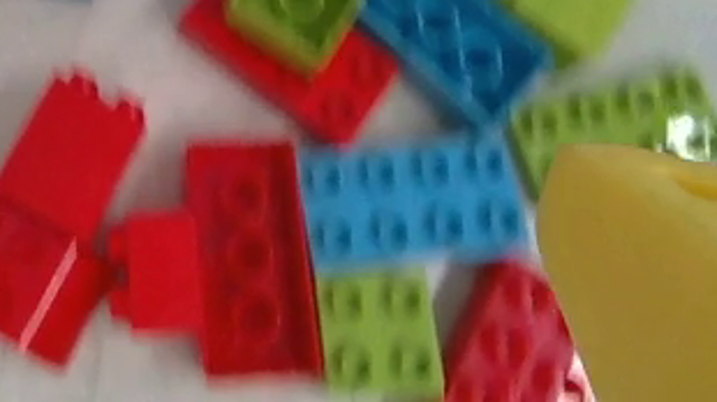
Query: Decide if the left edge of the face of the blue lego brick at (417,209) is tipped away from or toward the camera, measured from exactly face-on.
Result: Toward
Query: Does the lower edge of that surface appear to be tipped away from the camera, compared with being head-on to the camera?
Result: No
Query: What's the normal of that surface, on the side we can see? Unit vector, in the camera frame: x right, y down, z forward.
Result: (0.24, -0.14, -0.96)
